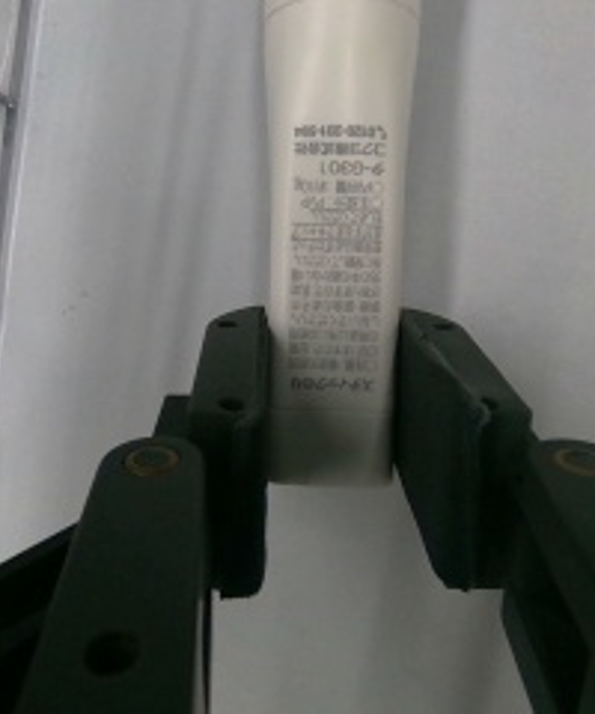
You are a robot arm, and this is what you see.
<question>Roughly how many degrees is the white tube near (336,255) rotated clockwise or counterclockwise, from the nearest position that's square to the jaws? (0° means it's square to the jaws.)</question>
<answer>3 degrees clockwise</answer>
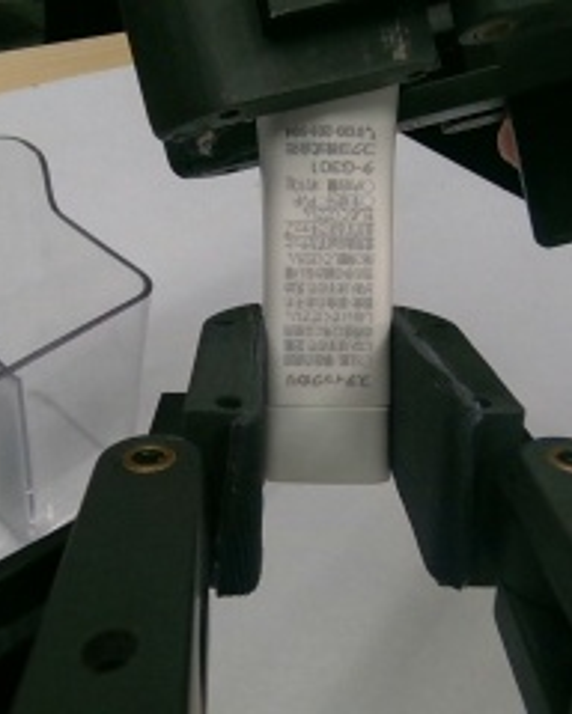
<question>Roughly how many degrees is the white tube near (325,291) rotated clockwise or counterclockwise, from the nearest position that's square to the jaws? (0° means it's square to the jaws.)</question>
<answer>3 degrees counterclockwise</answer>
